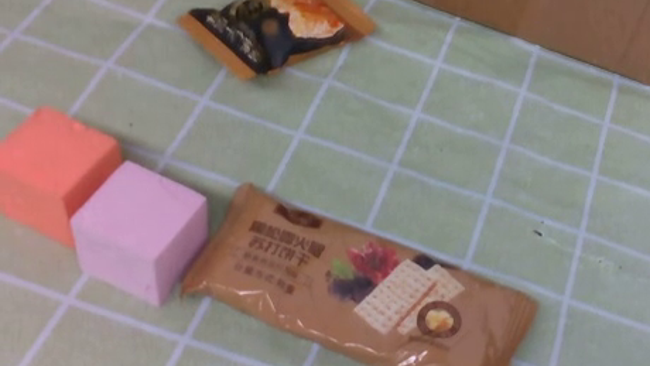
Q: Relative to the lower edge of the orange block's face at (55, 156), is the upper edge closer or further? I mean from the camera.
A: Further
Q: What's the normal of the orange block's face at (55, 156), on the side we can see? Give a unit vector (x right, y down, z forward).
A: (0.06, -0.60, -0.79)
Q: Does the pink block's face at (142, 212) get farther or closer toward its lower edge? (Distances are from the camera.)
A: Closer
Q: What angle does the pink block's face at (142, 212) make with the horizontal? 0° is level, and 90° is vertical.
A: 0 degrees
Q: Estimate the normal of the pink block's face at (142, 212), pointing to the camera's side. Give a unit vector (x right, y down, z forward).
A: (0.08, -0.63, -0.77)
